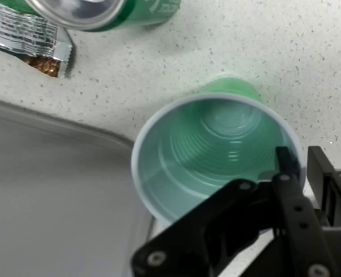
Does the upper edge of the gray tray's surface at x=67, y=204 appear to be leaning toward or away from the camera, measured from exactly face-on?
toward the camera
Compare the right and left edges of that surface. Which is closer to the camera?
the right edge
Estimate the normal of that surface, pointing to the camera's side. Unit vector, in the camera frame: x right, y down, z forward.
[-0.24, 0.40, -0.89]
